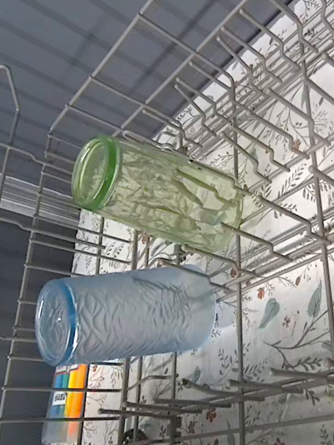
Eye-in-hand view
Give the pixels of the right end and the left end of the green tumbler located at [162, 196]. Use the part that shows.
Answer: [241, 224] and [75, 165]
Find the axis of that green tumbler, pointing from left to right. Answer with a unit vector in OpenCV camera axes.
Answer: x=0.85, y=0.26, z=0.46
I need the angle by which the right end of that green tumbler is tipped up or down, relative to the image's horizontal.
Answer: down by 19°
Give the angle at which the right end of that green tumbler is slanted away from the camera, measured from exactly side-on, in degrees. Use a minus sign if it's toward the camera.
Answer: 27
